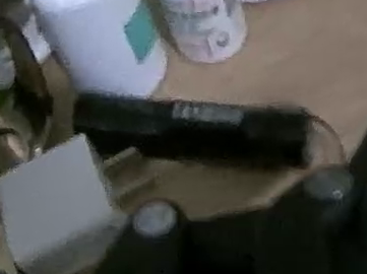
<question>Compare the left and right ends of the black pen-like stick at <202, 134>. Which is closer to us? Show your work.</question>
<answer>Ends: left <71, 115>; right <336, 145>
Axis, right to left (right, down, forward): (-0.93, -0.06, 0.36)
Result: the right end</answer>
